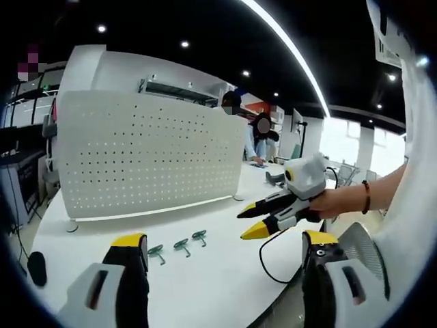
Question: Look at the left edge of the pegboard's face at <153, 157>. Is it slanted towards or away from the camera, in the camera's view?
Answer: Towards the camera

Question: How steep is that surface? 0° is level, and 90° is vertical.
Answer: 90 degrees

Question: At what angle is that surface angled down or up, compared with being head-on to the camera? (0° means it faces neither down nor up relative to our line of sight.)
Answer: 11 degrees down

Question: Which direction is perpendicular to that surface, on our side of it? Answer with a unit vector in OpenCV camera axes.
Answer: [0.64, 0.23, -0.73]

